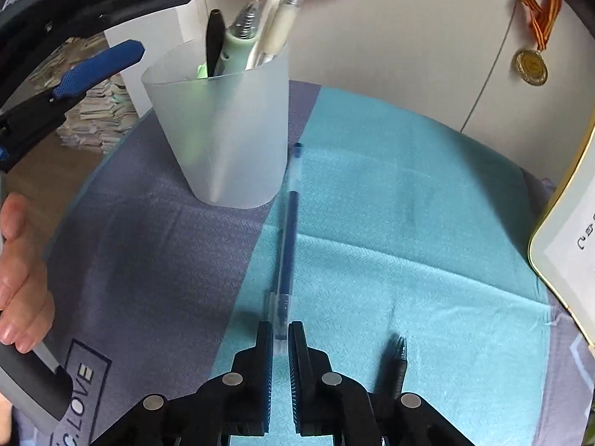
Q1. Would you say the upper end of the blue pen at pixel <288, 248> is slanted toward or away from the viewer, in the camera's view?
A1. away from the viewer

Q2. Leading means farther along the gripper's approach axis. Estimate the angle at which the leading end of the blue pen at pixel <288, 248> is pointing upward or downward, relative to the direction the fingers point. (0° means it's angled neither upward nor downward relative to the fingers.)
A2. upward by 52°

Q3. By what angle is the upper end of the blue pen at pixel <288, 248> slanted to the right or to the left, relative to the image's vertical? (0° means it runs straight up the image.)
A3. to the right by 6°

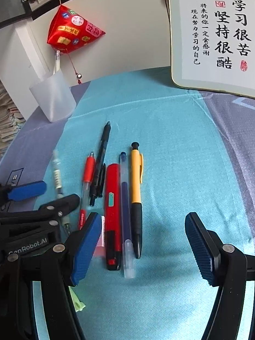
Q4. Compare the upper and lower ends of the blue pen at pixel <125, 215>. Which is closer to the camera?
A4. the lower end

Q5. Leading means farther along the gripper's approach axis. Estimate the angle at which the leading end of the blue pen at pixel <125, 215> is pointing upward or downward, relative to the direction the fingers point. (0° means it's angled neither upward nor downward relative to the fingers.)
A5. upward by 36°

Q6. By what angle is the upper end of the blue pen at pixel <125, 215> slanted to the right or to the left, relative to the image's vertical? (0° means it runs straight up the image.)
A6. to the left by 3°

